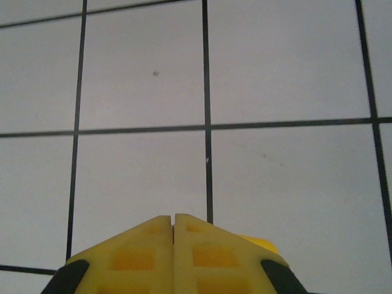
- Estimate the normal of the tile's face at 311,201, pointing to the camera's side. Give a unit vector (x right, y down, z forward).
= (-0.14, -0.12, -0.98)
